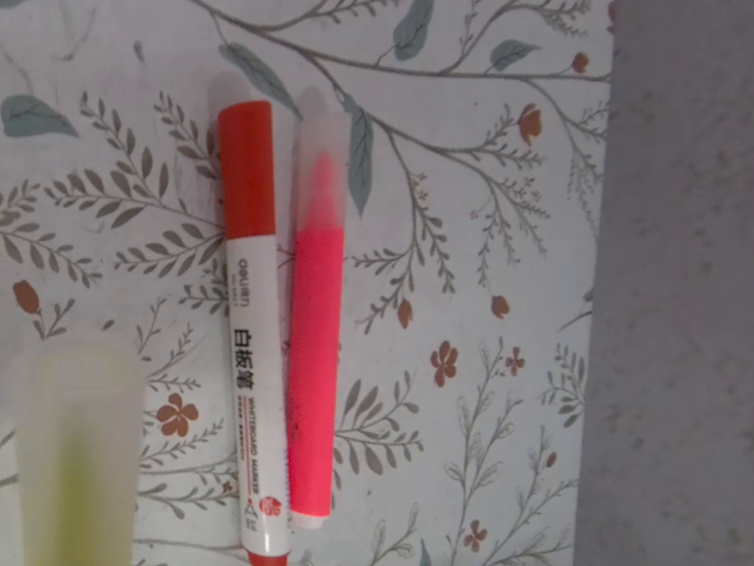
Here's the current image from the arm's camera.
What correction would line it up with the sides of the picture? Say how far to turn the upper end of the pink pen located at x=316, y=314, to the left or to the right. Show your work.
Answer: Ends: upper x=324, y=89; lower x=308, y=528
Result: Turn it 2 deg left
